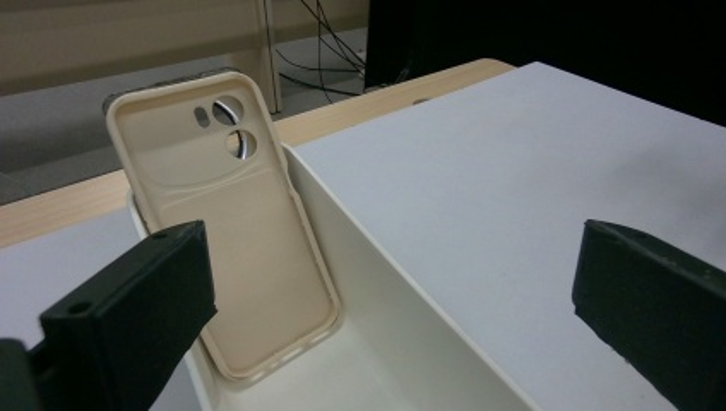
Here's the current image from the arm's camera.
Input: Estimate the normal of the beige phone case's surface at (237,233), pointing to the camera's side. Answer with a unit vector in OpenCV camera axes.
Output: [0.45, -0.01, -0.89]
